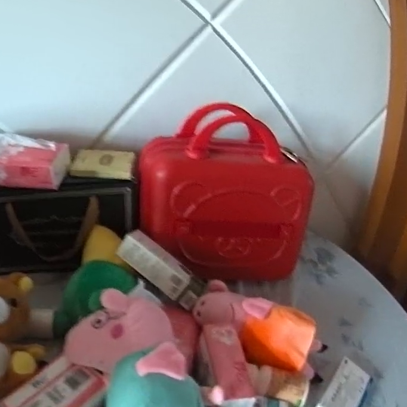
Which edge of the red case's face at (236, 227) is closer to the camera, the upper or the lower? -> Upper.
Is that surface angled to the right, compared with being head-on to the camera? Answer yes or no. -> Yes.
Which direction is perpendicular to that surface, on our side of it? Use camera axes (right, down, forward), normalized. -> [0.22, 0.42, -0.88]
